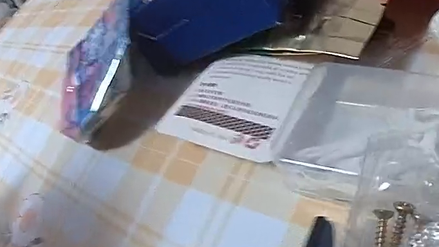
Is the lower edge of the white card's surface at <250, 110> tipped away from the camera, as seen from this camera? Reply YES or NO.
NO

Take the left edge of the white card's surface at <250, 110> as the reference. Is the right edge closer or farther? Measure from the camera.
closer

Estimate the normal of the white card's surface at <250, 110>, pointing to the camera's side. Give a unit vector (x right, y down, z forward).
[-0.39, -0.63, -0.67]

